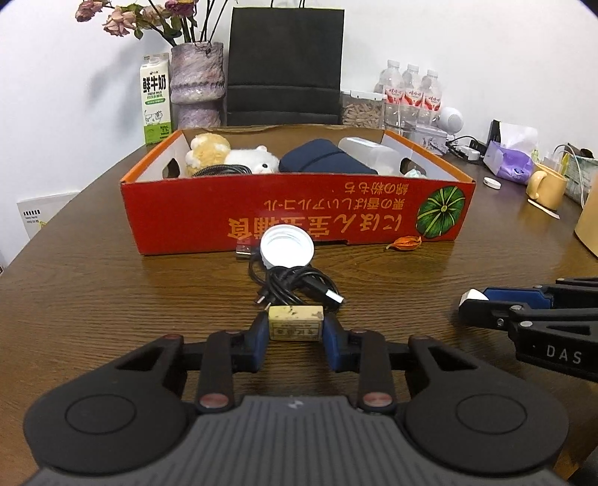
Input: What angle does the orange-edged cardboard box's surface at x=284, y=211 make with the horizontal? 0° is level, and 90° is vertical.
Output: 87 degrees
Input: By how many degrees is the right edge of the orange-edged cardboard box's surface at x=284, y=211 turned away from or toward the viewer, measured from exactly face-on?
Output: away by 8 degrees
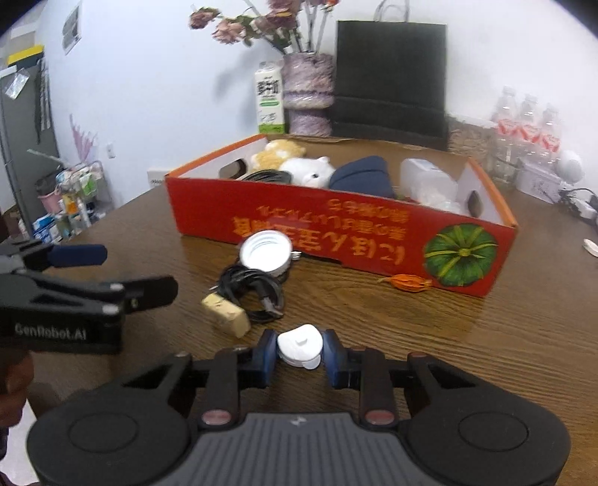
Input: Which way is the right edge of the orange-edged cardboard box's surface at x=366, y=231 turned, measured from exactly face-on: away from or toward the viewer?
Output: toward
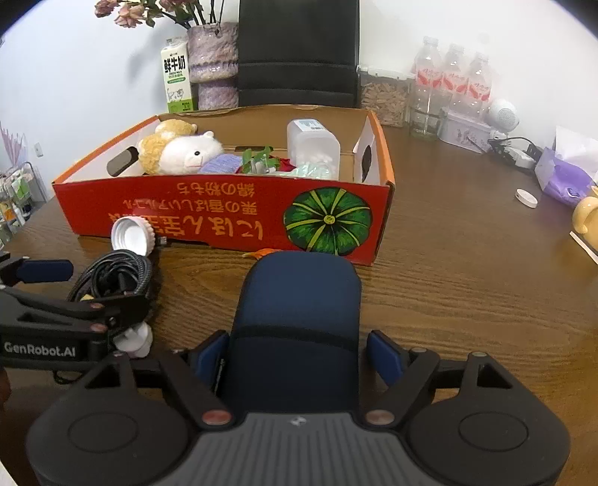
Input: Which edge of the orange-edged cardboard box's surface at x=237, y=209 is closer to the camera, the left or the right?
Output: right
